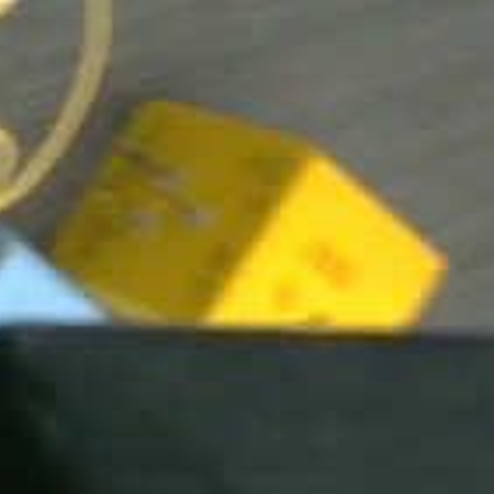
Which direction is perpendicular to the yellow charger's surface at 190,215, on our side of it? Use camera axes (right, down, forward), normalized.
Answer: [-0.49, -0.45, -0.75]
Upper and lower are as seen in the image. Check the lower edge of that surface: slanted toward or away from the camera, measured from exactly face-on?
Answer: toward the camera
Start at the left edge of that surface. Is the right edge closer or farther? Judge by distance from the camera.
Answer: closer
